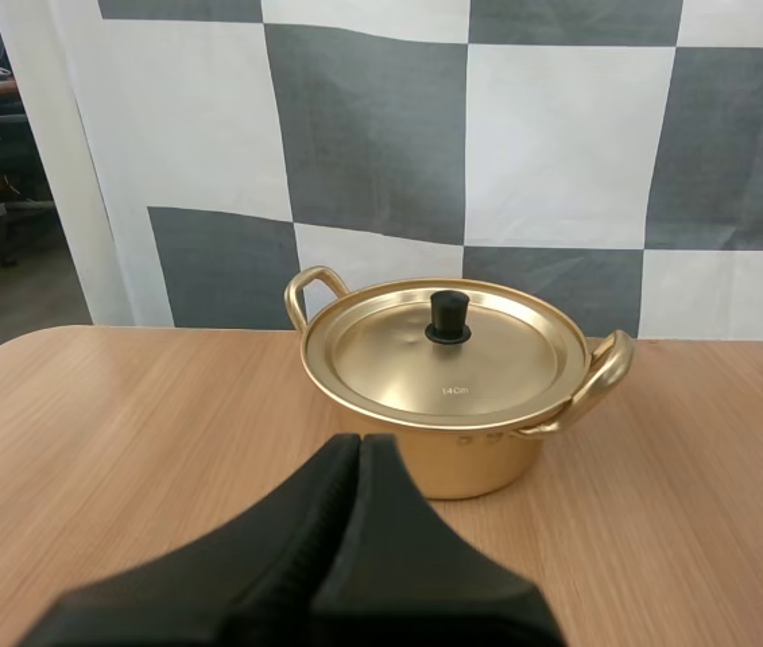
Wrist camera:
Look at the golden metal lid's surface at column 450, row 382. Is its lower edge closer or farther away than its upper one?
closer
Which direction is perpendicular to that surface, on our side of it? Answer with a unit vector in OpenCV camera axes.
x=-0.06, y=-0.87, z=-0.50
